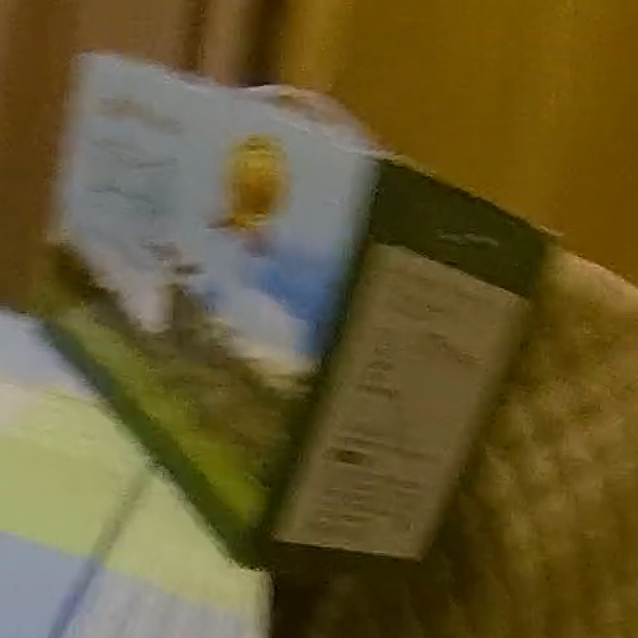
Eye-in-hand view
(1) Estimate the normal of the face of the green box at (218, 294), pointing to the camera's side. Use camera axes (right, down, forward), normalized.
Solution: x=-0.75, y=-0.14, z=-0.65
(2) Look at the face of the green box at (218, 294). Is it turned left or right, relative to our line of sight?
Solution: Left
